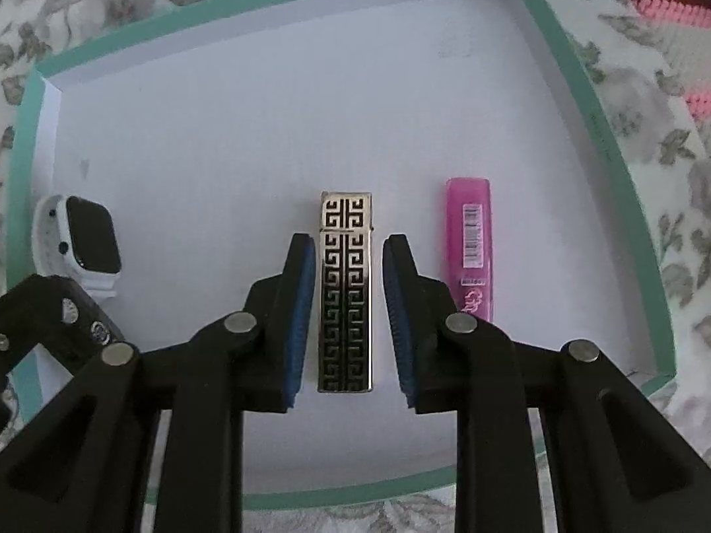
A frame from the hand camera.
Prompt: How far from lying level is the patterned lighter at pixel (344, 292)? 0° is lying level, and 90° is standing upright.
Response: 1 degree.

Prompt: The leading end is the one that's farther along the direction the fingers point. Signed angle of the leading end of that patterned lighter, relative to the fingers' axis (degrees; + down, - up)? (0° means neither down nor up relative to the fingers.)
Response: -52

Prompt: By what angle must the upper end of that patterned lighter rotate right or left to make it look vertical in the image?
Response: Turn it left by 1 degree.

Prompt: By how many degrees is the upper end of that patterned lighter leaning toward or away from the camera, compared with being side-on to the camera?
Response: Away from the camera by 1 degree.

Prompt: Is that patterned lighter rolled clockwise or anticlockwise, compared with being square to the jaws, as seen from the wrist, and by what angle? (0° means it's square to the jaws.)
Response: Clockwise by 1 degree.

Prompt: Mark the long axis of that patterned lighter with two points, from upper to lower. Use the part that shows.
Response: (345, 192) and (343, 392)

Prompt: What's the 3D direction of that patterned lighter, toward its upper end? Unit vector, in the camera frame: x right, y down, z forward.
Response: (0.01, -1.00, 0.09)

